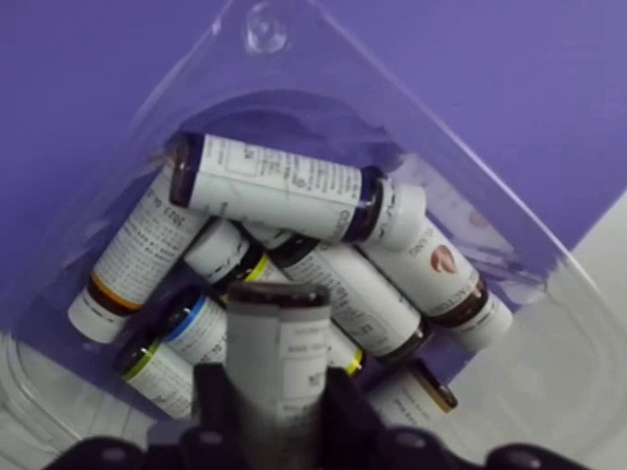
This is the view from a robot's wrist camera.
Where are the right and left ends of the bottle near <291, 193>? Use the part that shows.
<421, 224> and <167, 162>
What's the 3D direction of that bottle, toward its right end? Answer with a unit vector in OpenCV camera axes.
x=0.94, y=0.24, z=0.25
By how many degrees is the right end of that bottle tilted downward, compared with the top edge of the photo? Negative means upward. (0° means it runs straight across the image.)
14
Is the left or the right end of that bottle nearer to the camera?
The left end
